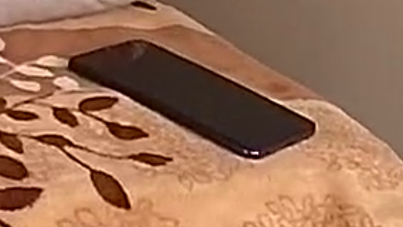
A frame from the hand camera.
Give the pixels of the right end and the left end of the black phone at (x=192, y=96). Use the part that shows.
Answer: (x=304, y=152) and (x=79, y=44)
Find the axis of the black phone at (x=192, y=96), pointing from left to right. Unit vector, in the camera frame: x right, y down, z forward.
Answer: [0.79, 0.41, -0.46]
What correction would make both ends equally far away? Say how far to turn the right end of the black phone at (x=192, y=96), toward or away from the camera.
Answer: Turn it 29° away from the camera
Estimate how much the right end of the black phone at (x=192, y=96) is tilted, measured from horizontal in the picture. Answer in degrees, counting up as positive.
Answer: -26
